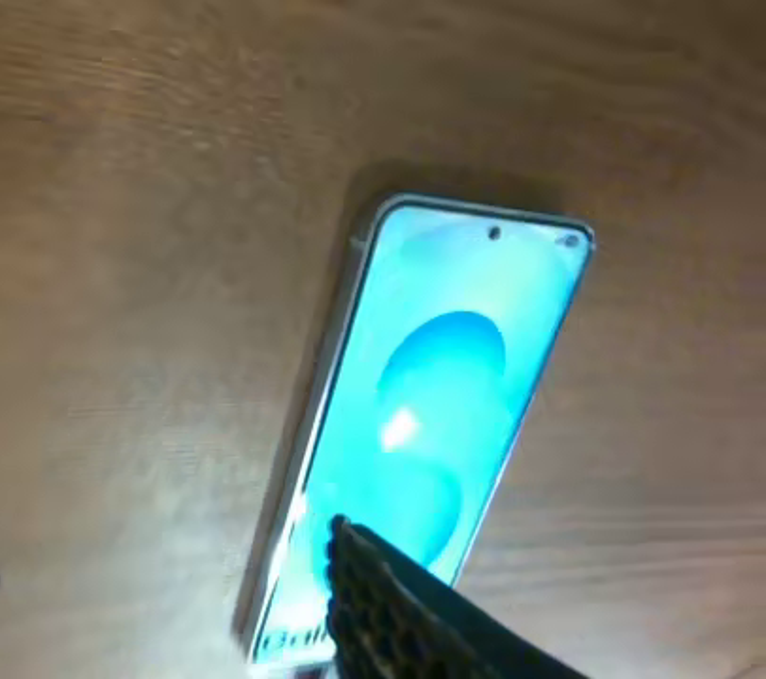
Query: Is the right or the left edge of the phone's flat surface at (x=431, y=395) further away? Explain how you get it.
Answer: Normal (right, down, forward): x=0.56, y=0.38, z=-0.73
Result: Right.
